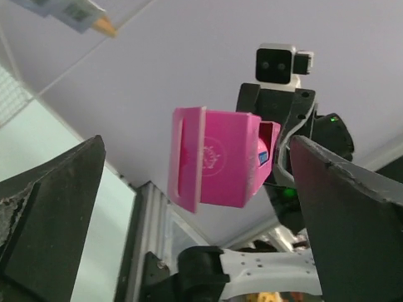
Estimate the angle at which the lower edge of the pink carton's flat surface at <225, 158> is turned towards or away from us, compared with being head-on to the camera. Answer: 4 deg away from us.
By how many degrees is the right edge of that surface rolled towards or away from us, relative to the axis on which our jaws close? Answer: 7 deg towards us.
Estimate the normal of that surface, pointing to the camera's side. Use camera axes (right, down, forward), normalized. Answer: x=-0.12, y=0.04, z=-0.99
